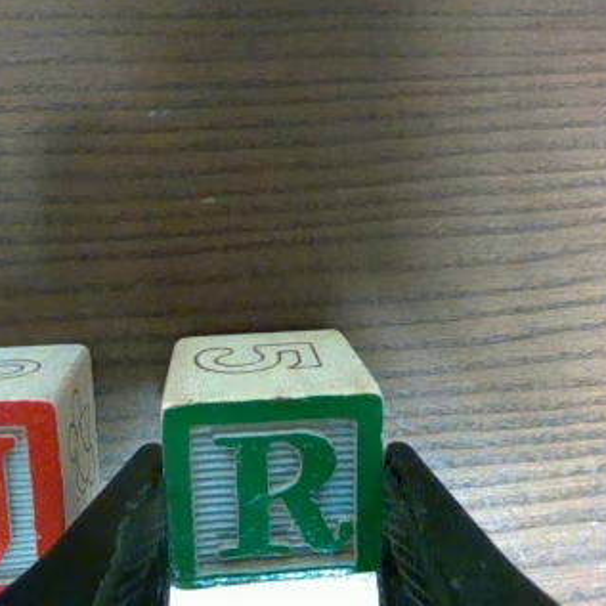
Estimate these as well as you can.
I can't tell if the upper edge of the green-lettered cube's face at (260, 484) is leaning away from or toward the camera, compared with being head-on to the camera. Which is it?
toward the camera
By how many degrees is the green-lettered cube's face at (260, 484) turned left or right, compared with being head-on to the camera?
3° right
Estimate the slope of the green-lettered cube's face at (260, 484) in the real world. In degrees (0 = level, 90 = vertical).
6°
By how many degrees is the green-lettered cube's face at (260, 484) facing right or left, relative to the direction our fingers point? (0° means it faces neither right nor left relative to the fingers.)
3° right
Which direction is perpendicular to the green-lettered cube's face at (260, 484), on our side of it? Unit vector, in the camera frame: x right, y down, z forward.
[0.11, 0.11, -0.99]
